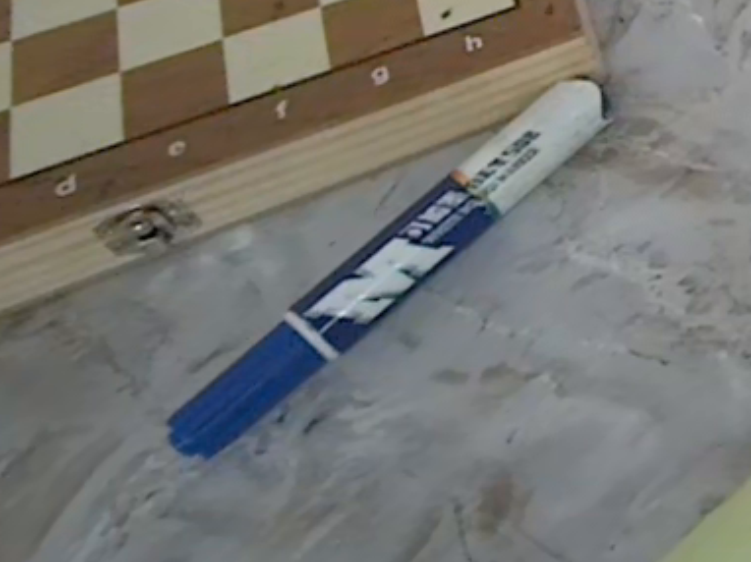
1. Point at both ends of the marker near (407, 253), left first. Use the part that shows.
(177, 450) and (598, 89)
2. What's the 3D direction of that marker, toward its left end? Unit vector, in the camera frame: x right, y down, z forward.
x=-0.74, y=0.68, z=-0.01
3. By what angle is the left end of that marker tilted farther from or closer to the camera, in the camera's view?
2° closer
